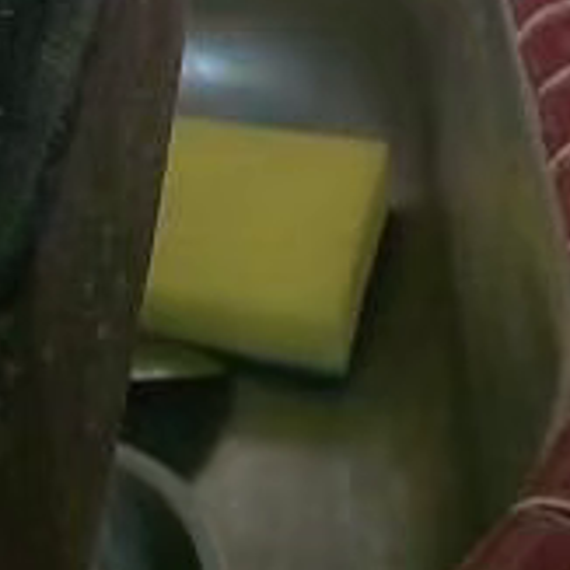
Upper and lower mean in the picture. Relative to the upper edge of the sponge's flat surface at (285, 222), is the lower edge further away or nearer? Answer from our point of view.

Nearer

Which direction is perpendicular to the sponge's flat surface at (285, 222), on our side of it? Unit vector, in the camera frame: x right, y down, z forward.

x=-0.08, y=-0.58, z=-0.81

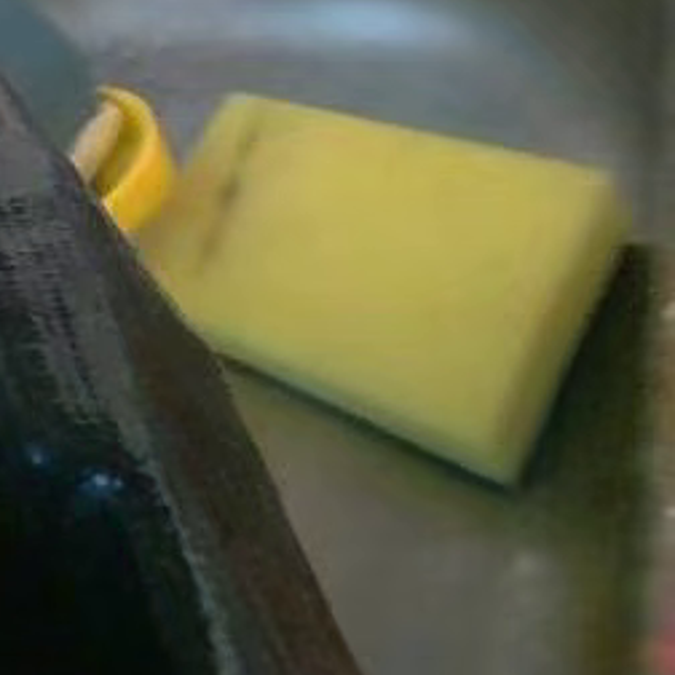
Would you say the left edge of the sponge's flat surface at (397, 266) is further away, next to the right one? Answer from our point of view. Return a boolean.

True

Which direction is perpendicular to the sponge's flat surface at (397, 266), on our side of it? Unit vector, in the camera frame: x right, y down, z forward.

x=-0.28, y=-0.38, z=-0.88

